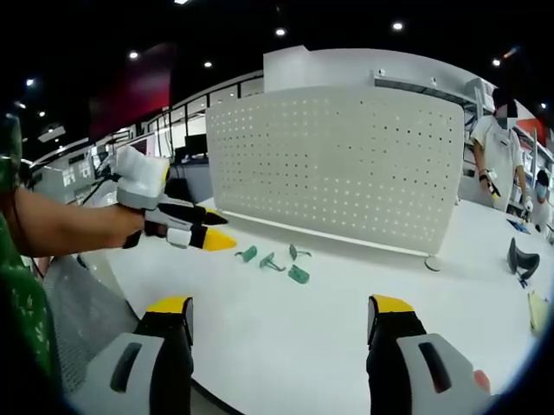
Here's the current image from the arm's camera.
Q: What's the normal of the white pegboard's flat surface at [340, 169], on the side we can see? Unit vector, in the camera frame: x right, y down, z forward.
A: x=-0.49, y=0.35, z=-0.80
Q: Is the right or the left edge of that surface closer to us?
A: The right edge.
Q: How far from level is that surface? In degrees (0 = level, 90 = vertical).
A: 90 deg.
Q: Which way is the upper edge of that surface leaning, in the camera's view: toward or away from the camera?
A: Toward.
